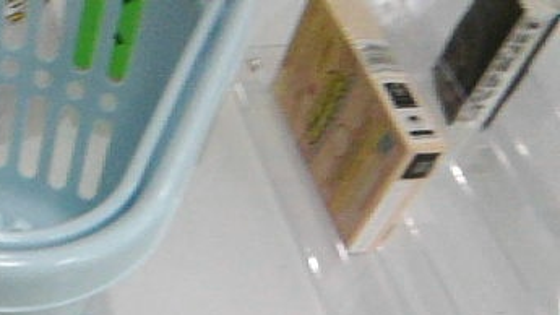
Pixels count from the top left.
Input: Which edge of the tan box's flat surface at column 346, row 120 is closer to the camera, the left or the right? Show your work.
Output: Normal (right, down, forward): x=-0.88, y=-0.02, z=-0.47
Result: Right
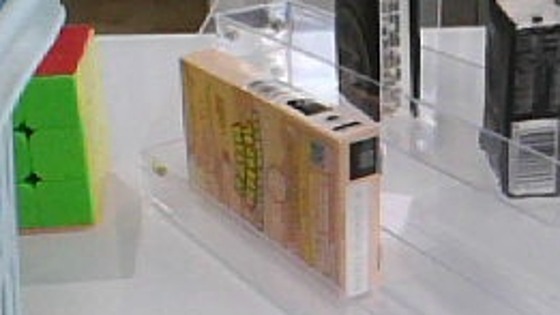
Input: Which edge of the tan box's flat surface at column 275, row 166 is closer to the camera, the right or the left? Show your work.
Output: Normal (right, down, forward): x=-0.84, y=0.22, z=-0.49
Result: Right
